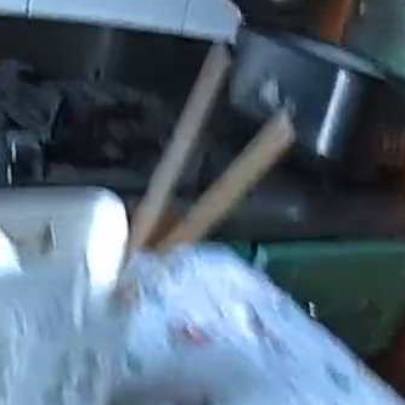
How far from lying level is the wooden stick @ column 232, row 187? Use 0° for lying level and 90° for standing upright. 63°
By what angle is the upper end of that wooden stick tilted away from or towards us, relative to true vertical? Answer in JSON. {"direction": "towards", "degrees": 11}
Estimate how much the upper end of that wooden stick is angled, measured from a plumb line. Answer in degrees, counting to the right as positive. 25
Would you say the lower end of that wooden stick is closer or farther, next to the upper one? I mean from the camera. farther
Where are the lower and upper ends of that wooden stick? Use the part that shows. column 164, row 257 and column 298, row 118
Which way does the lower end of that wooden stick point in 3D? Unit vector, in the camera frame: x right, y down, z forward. (-0.61, 0.64, 0.47)
